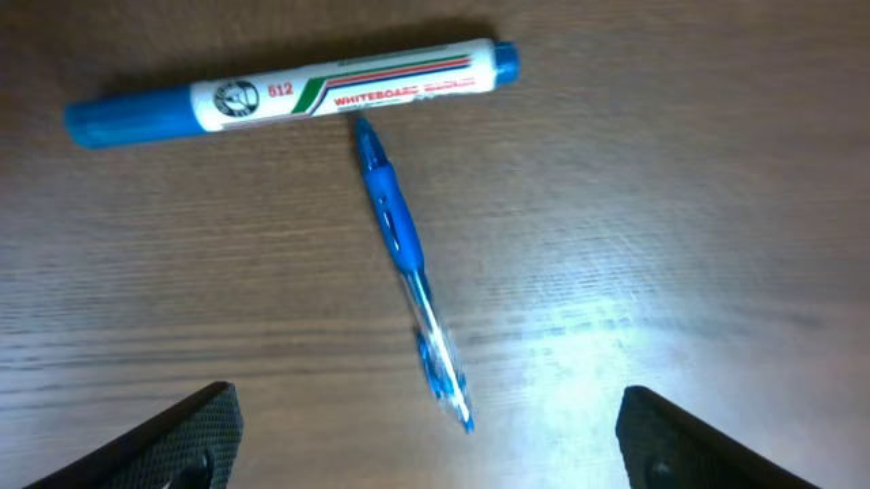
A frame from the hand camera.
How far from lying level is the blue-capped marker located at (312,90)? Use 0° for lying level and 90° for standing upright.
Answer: 1 degree
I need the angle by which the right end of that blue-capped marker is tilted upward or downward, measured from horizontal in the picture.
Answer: upward by 9 degrees
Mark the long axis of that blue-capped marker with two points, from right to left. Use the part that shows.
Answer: (518,57) and (69,131)
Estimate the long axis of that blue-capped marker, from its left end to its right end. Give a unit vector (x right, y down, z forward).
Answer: x=0.98, y=-0.17, z=0.03
